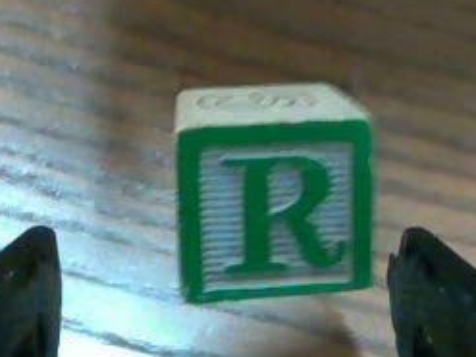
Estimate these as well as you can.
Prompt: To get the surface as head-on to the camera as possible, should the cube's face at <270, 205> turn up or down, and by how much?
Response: turn it 21 degrees up

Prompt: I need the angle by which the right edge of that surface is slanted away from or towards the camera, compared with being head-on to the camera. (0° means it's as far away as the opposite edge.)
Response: 8 degrees away

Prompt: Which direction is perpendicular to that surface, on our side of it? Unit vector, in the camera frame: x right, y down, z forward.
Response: x=0.09, y=0.32, z=-0.94

